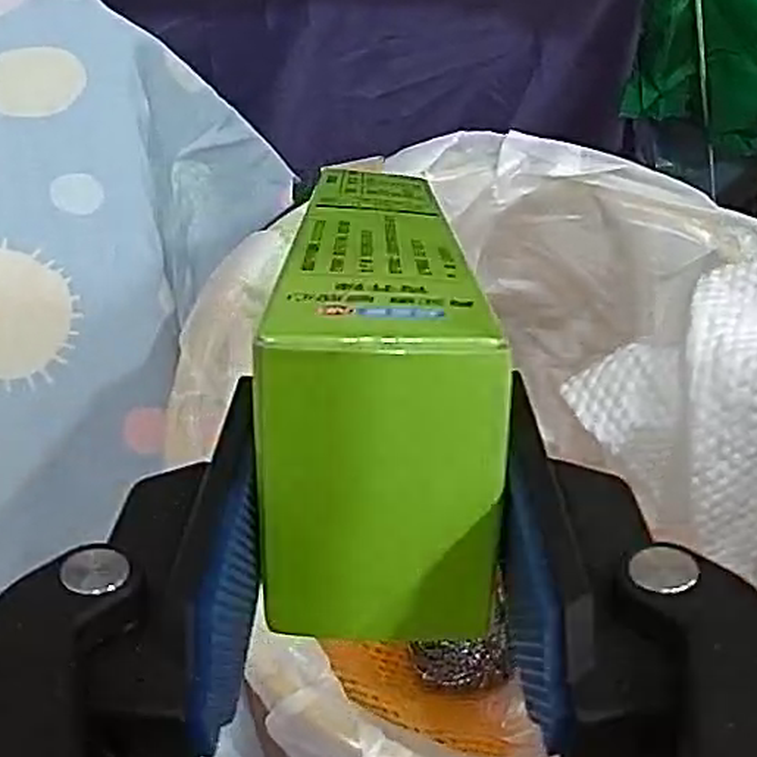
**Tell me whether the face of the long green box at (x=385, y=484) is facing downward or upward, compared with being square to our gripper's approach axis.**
upward

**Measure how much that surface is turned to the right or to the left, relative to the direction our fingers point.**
2° to the left

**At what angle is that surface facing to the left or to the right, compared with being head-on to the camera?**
0°

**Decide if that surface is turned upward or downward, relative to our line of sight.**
downward

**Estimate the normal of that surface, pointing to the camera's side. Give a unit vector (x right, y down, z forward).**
[-0.01, 0.26, -0.97]

